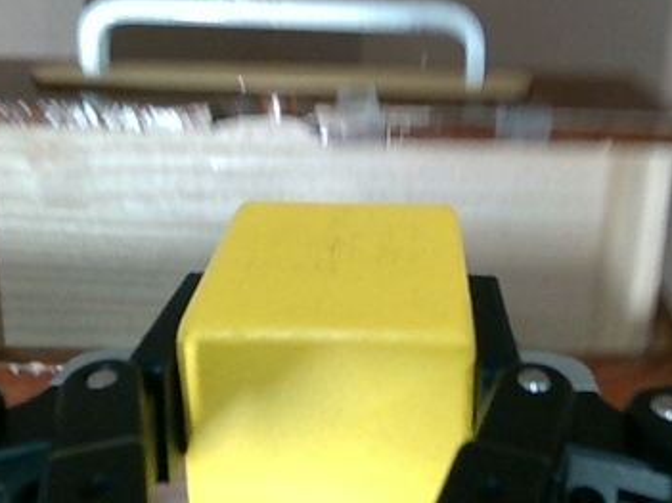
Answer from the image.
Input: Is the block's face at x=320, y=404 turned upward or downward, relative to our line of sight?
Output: Down
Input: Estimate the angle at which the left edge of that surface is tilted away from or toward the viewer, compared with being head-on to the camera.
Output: Away by 6 degrees
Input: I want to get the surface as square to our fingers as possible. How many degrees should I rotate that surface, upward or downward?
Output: Turn it up by 7 degrees
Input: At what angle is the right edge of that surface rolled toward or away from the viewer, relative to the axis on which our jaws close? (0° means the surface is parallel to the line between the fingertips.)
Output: 0 degrees
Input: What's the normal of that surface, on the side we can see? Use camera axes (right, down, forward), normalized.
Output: (-0.07, 0.49, -0.87)
